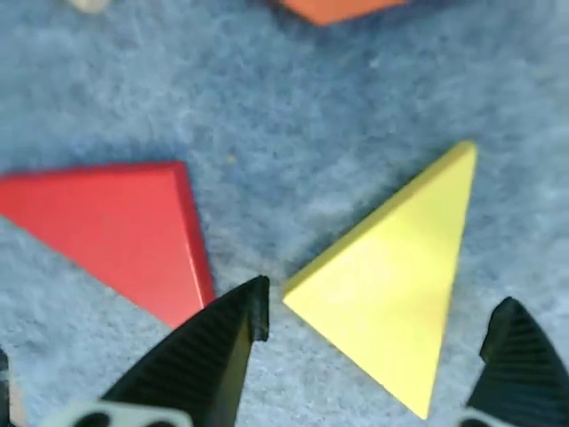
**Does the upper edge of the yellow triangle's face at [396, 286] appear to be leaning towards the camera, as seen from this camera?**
Yes

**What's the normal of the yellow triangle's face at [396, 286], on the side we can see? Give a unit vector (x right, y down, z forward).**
[-0.12, 0.42, -0.90]

